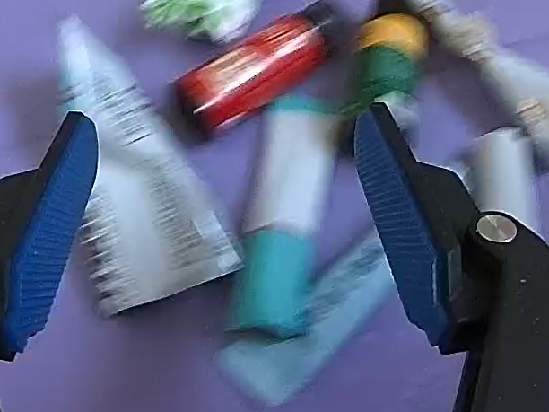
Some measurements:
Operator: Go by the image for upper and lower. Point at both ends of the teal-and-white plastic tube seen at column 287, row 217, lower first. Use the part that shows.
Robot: column 259, row 335 and column 311, row 97
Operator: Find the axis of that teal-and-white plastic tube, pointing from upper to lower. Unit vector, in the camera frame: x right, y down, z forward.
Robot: x=-0.18, y=0.80, z=-0.57
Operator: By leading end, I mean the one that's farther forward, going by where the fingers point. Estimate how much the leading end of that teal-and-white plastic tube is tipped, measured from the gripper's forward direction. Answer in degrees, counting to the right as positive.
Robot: 15
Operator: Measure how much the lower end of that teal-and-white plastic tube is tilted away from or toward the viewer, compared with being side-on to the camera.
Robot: 36° toward
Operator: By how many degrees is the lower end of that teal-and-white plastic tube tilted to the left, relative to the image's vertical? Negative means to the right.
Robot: 12
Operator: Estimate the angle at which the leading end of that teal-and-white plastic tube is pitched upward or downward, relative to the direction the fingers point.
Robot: 17° up
